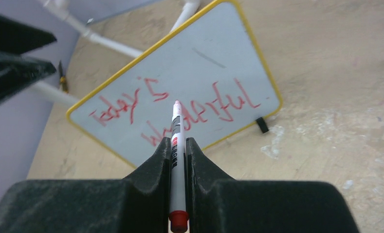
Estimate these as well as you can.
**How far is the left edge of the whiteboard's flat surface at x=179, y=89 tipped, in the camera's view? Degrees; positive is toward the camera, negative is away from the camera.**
6

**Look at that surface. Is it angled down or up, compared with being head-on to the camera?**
Down.

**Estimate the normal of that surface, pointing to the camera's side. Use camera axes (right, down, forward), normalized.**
(0.13, 0.62, -0.77)

